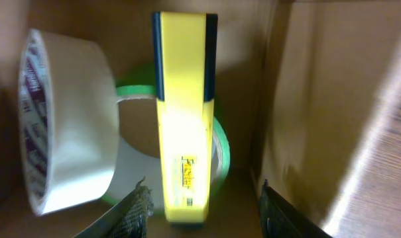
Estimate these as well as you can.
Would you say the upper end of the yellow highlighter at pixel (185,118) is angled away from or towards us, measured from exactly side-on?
towards

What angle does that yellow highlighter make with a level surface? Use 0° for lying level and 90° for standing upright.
2°

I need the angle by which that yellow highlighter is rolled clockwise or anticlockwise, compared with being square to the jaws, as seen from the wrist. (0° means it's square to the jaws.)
clockwise by 2°

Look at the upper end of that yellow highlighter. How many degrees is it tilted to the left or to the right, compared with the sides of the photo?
0°

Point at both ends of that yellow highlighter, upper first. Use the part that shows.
(185,13) and (186,223)

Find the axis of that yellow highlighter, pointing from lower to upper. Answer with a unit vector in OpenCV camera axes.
[0.03, -0.86, -0.51]

